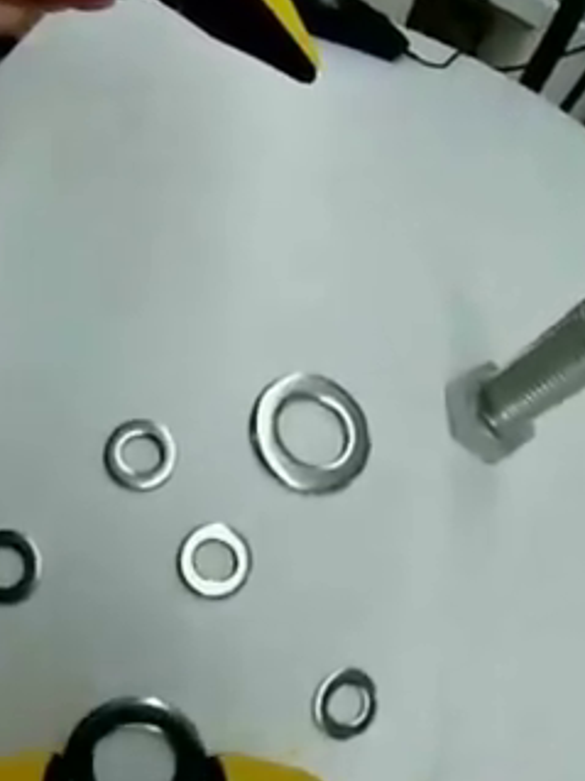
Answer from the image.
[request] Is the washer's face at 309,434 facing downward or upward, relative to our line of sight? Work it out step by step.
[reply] Normal (right, down, forward): (0.31, -0.46, -0.84)
Result: Up.
